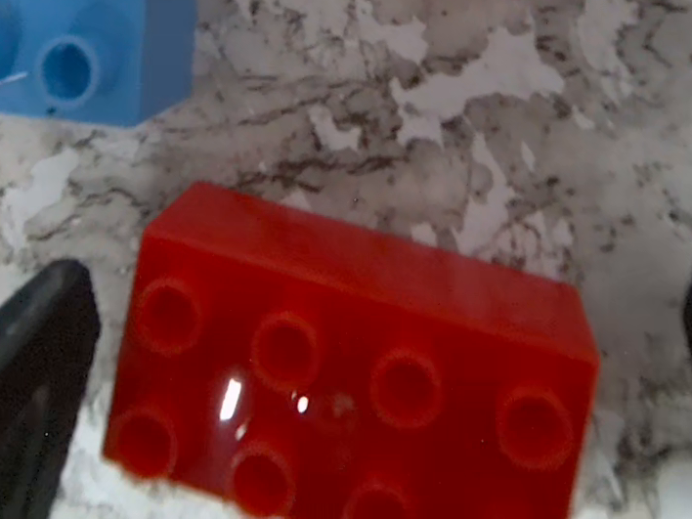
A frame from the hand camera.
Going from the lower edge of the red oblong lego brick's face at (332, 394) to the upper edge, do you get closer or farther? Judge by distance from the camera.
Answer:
Closer.
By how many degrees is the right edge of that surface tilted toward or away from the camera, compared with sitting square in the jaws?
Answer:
Toward the camera by 6°.
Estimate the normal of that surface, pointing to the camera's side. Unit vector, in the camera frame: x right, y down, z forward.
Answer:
[-0.16, 0.37, -0.92]
